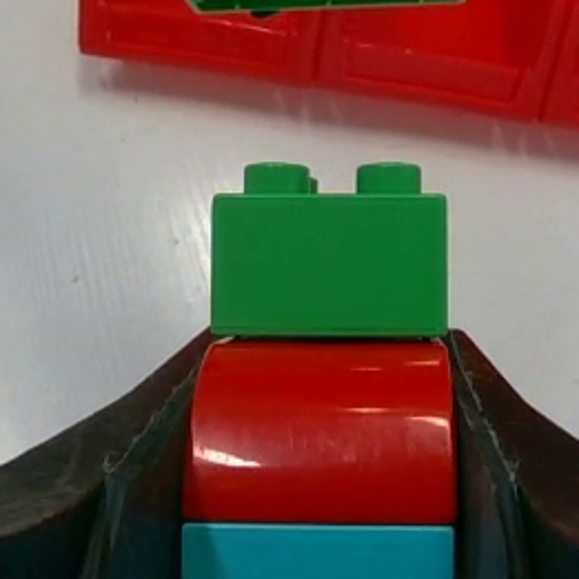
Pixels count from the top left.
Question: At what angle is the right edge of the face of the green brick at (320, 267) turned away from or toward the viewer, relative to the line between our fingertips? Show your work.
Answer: Normal (right, down, forward): [-0.10, 0.02, -1.00]
Line between the fingertips: [0.99, 0.00, -0.10]
Result: 0 degrees

